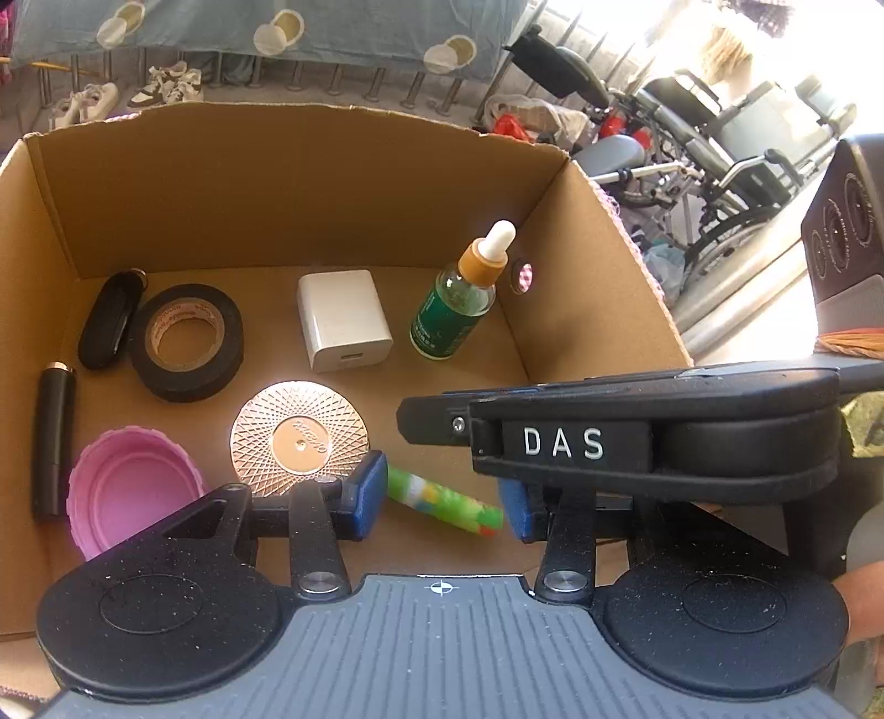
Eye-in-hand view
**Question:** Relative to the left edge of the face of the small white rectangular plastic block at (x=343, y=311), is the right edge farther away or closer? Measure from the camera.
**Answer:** farther away

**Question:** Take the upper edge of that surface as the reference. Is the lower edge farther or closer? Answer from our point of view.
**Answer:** closer

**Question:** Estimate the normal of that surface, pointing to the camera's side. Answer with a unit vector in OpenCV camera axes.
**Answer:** x=0.34, y=-0.48, z=-0.81

